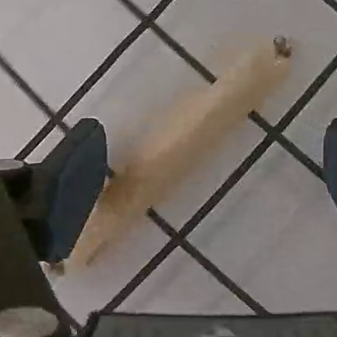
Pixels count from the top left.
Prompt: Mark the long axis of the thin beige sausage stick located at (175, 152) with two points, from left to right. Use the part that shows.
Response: (61, 262) and (286, 38)

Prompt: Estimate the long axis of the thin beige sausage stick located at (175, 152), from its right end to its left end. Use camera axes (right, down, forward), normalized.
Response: x=-0.70, y=0.71, z=0.05

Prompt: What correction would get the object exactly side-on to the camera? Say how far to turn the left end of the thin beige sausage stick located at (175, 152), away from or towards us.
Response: turn it towards us by 2 degrees

